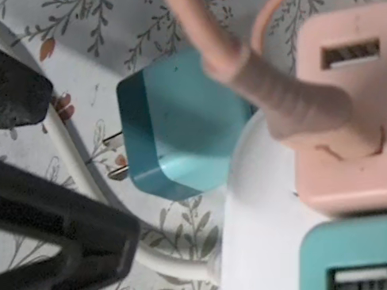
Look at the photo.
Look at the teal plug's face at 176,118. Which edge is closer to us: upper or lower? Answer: Lower
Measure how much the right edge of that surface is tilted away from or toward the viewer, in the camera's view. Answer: Toward by 39 degrees
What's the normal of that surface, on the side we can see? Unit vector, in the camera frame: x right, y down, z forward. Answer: (-0.58, -0.27, -0.77)
